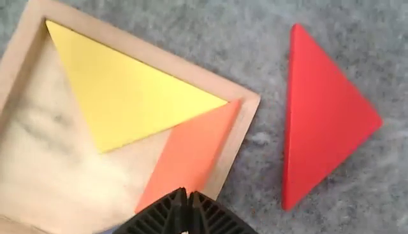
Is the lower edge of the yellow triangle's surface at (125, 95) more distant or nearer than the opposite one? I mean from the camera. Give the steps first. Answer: Normal (right, down, forward): (0.04, -0.10, -0.99)
Result: Nearer
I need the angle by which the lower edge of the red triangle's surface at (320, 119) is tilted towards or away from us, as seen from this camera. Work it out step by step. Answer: Normal (right, down, forward): (0.03, -0.08, -1.00)
Result: Towards by 4 degrees
